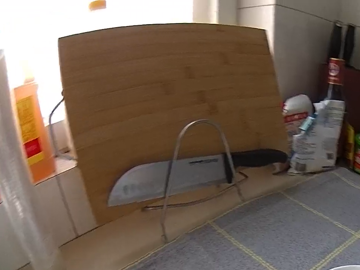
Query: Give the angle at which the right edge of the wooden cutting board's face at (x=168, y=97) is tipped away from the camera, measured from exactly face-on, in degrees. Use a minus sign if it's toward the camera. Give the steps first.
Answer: Normal (right, down, forward): (0.46, -0.12, -0.88)
Result: 26
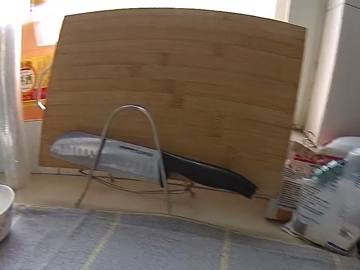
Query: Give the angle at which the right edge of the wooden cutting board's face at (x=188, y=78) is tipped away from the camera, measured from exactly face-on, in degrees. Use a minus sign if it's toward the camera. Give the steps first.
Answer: Normal (right, down, forward): (-0.18, -0.07, -0.98)
Result: -9
